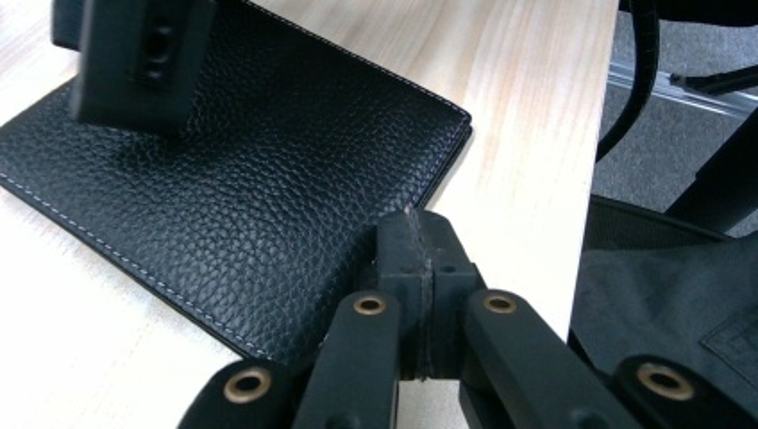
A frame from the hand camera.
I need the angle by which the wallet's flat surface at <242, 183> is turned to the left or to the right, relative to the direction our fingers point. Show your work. Normal (right, down, forward): x=0.07, y=-0.46, z=-0.88
Fingers: x=0.00, y=-0.30, z=0.95
Result: 6 deg right
